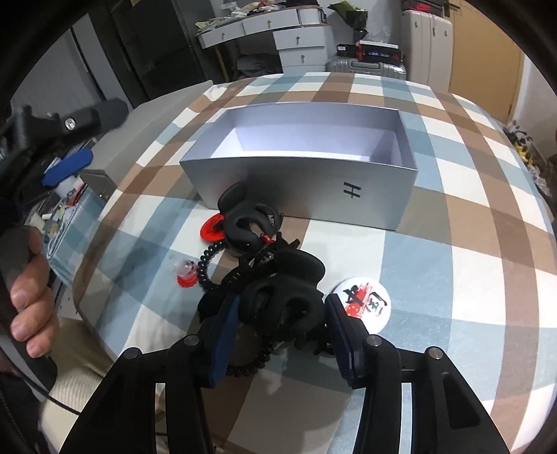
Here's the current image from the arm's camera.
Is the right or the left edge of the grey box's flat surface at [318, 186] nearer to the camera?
the right edge
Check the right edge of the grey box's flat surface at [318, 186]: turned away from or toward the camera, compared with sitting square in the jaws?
toward the camera
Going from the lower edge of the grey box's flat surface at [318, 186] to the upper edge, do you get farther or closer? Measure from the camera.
closer
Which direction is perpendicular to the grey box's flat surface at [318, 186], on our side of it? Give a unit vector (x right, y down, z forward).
[-0.31, 0.79, -0.52]
